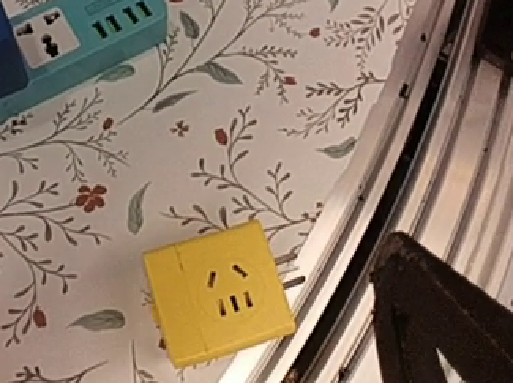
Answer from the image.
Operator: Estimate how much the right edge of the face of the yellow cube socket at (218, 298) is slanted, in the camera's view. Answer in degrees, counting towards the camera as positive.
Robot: -6
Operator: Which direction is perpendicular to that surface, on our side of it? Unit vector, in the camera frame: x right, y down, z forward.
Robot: (0.17, -0.24, -0.95)
